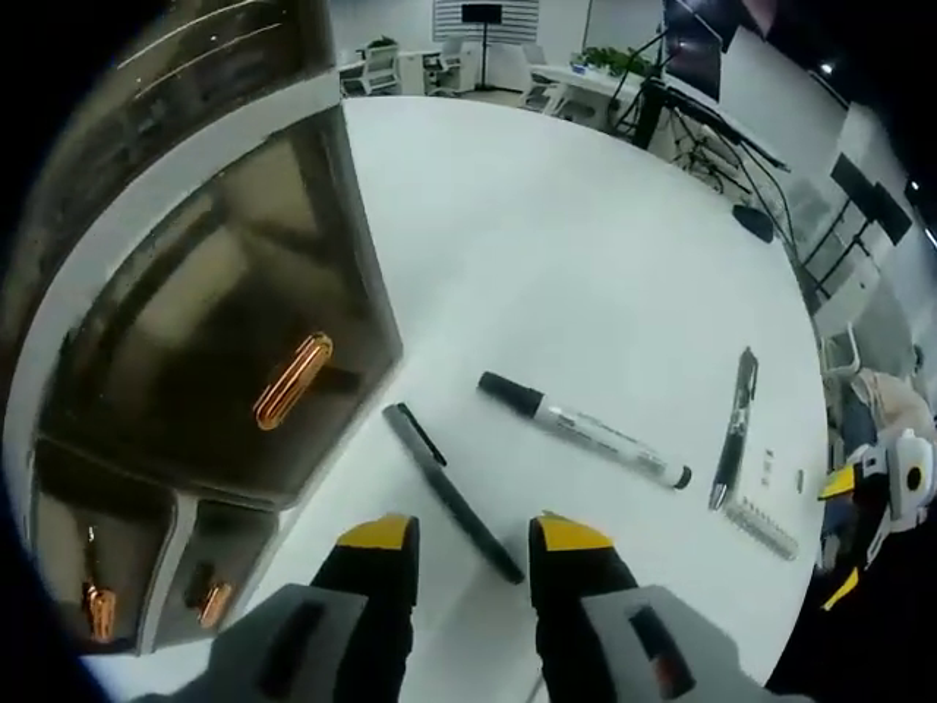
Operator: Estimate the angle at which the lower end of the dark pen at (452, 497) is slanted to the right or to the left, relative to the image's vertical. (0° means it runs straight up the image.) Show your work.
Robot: Ends: lower (518, 584); upper (392, 404)
Result: 35° to the right
